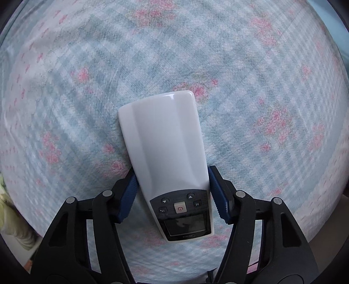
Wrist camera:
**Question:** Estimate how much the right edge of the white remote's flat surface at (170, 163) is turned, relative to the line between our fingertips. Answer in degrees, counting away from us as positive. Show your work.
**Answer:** Normal (right, down, forward): (0.00, 0.21, -0.98)
Line between the fingertips: (1.00, 0.01, 0.01)
Result: 0

